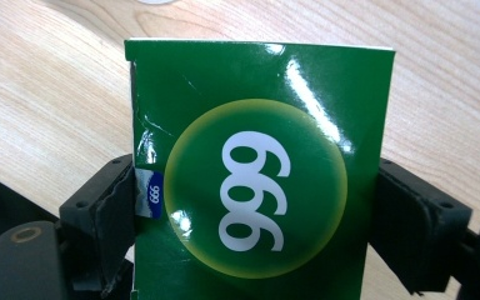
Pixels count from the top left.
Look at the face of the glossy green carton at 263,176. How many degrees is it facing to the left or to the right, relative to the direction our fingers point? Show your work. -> Normal (right, down, forward): x=0.04, y=0.16, z=-0.99
Fingers: x=-0.07, y=-0.31, z=0.95
Result: 2° to the left
